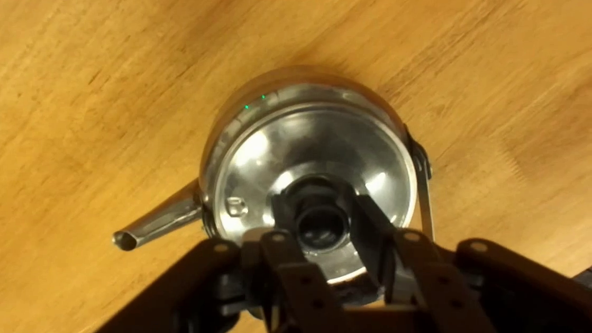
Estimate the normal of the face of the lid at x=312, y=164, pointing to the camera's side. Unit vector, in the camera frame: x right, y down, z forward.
[0.10, 0.33, -0.94]
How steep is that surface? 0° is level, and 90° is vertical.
3 degrees
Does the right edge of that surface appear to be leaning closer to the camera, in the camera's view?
no
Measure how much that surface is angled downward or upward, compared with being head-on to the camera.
downward by 19 degrees
